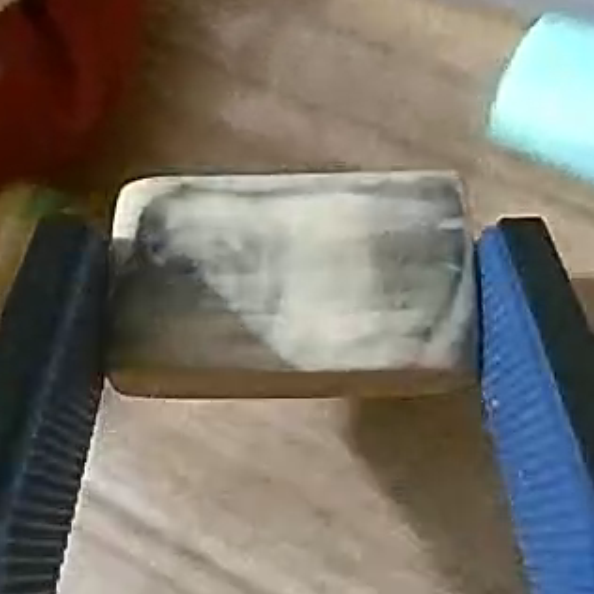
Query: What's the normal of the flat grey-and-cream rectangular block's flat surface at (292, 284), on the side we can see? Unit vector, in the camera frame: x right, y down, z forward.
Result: (-0.07, -0.32, -0.95)
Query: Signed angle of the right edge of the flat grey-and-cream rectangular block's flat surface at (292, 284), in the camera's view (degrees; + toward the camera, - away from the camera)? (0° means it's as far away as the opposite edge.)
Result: 4
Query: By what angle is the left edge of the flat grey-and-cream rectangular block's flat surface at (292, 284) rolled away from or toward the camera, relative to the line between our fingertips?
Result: 5° away.
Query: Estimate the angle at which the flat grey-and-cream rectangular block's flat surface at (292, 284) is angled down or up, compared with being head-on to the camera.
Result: 19° up.
